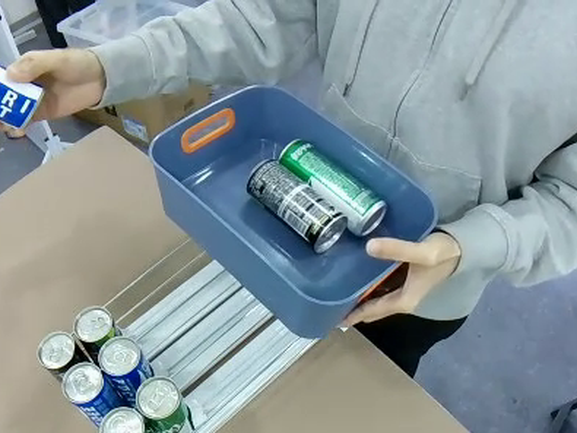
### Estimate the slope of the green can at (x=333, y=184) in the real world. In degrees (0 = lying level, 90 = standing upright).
6 deg

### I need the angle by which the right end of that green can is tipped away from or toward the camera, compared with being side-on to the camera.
toward by 21 deg

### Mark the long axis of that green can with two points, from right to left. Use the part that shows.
(x=379, y=223) and (x=286, y=145)

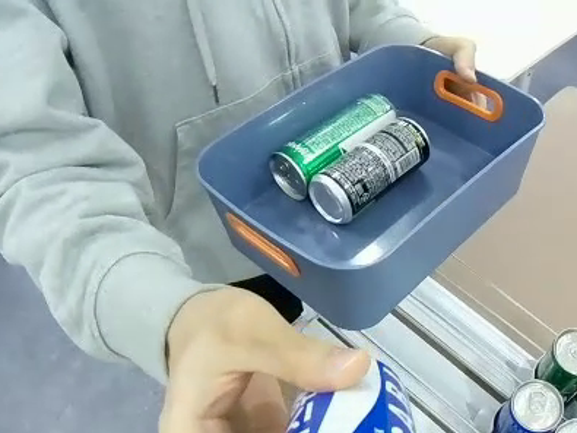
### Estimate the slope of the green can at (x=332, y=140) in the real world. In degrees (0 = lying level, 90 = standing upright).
1 deg

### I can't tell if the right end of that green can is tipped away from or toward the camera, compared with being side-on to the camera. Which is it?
away

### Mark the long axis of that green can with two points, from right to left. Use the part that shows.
(x=390, y=102) and (x=275, y=180)

